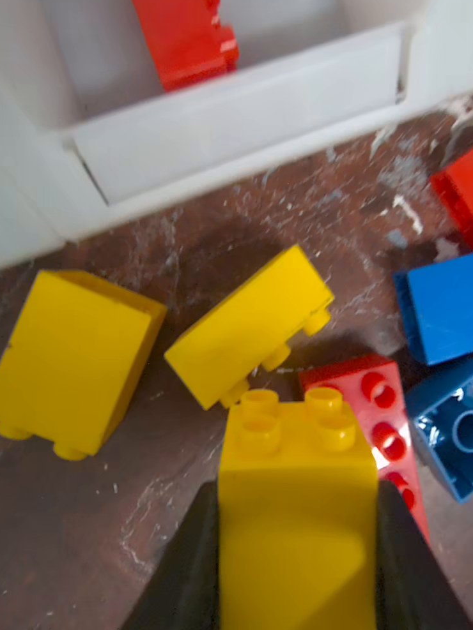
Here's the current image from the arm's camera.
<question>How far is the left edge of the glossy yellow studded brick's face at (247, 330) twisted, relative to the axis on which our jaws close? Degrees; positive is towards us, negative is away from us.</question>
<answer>9</answer>
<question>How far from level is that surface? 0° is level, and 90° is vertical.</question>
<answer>2°</answer>
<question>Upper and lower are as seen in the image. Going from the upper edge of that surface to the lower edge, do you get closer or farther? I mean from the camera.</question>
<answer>farther</answer>
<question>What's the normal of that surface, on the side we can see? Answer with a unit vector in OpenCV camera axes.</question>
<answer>x=0.02, y=0.12, z=-0.99</answer>
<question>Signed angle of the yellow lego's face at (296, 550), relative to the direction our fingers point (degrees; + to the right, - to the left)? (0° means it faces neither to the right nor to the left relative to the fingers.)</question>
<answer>2</answer>
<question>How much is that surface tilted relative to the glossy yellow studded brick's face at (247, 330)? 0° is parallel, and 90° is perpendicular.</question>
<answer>9°</answer>
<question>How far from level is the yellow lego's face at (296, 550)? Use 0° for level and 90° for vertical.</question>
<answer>8°</answer>
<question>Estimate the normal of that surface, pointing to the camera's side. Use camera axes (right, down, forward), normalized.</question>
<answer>x=-0.10, y=0.01, z=-0.99</answer>
